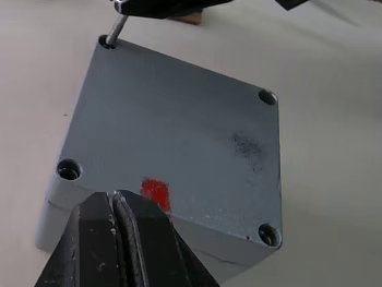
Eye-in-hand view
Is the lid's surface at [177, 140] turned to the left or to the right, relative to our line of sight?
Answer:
to the right
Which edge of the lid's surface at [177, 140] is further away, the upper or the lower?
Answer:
the upper edge
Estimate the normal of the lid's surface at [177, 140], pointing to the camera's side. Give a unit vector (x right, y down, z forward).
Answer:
[0.41, -0.54, -0.73]
